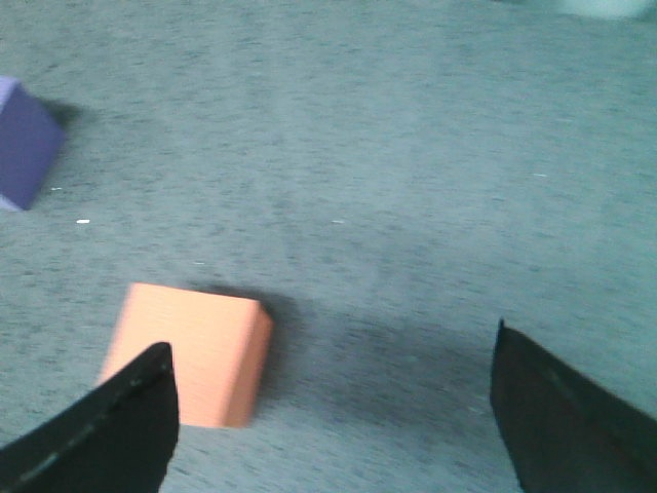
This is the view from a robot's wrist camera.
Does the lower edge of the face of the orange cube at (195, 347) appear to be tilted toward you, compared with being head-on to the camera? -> yes
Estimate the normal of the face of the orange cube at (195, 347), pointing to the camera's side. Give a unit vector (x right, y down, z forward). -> [-0.01, -0.33, -0.95]
